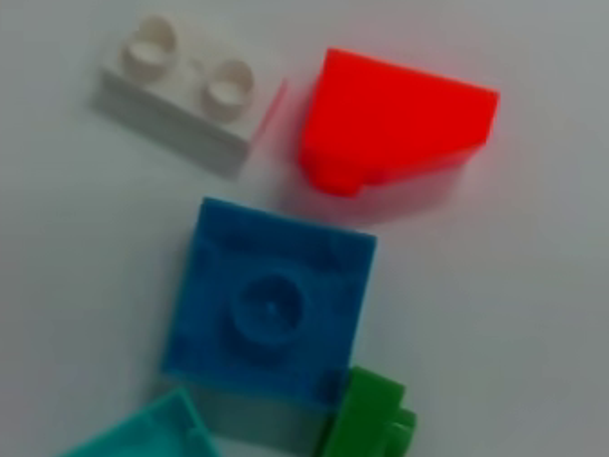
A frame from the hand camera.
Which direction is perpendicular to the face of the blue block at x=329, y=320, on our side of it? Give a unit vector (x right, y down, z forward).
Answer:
x=0.03, y=-0.21, z=-0.98
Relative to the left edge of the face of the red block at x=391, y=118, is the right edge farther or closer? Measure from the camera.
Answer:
Farther
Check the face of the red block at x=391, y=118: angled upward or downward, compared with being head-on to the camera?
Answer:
Upward
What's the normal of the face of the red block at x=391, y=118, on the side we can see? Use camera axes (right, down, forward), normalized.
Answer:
x=0.09, y=-0.21, z=-0.97
